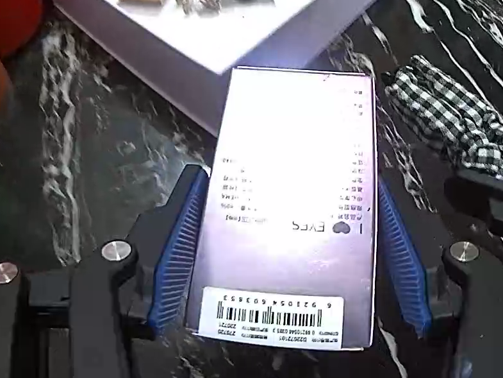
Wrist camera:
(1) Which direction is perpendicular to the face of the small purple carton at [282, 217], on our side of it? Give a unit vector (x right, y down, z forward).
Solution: [-0.09, -0.32, -0.94]
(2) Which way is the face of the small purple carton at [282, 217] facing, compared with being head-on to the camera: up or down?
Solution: up
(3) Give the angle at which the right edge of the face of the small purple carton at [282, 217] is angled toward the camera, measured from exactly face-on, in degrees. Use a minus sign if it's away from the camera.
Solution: 2
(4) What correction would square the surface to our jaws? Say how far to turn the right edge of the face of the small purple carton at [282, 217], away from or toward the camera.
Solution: turn it away from the camera by 2°
